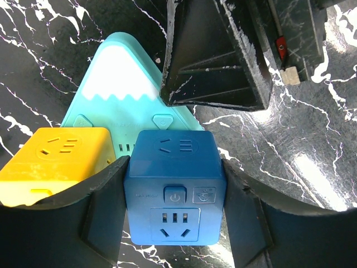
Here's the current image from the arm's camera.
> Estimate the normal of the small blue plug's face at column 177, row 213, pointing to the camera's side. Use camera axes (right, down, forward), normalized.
[0.02, 0.40, -0.92]
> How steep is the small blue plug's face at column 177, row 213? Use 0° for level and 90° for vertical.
1°.
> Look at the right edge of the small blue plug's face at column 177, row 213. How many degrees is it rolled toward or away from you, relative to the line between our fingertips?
1° away from me.
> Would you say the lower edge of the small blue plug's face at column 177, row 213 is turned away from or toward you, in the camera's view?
Away from me.
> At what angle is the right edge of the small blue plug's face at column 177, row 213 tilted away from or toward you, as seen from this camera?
1° away from me.
